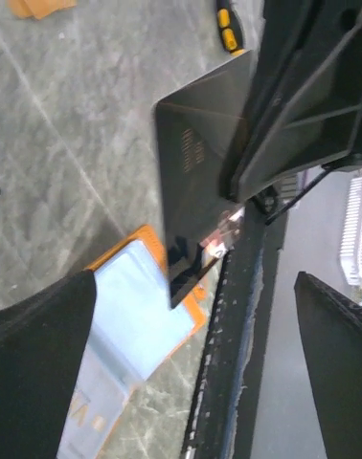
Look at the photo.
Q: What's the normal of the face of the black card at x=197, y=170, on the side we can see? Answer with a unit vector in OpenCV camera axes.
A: x=0.84, y=0.23, z=-0.49
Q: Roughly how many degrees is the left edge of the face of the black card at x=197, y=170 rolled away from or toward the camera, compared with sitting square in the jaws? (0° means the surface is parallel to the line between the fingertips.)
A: 61° toward
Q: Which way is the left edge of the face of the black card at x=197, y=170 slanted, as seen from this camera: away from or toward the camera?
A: toward
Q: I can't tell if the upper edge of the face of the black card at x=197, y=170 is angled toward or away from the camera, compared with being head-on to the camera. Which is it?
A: toward
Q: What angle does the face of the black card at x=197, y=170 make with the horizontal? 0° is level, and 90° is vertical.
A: 20°
